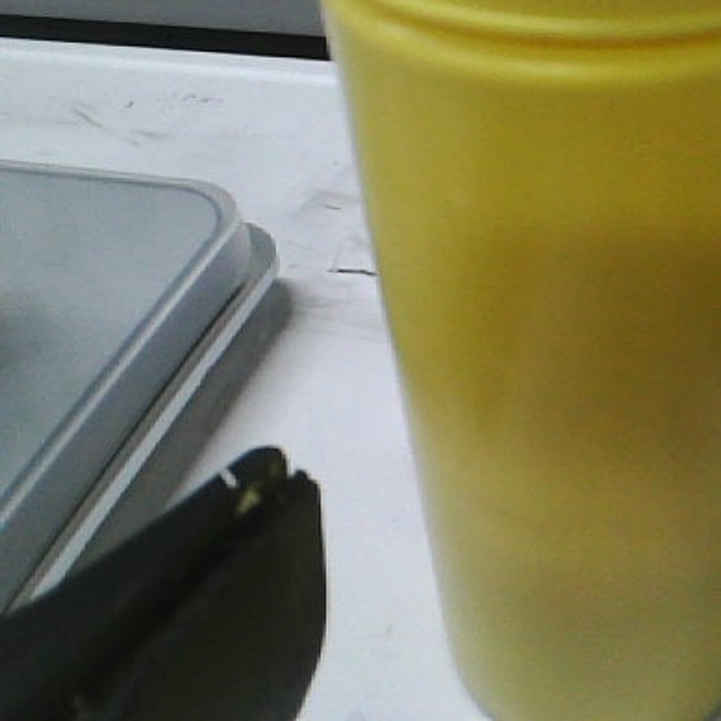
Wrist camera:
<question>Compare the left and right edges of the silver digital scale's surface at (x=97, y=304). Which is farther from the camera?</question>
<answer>Left</answer>
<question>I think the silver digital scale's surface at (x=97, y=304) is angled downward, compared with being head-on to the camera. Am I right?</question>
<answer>No</answer>
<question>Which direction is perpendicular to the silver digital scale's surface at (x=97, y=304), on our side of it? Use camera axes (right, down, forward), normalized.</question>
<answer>x=-0.14, y=-0.70, z=-0.70</answer>
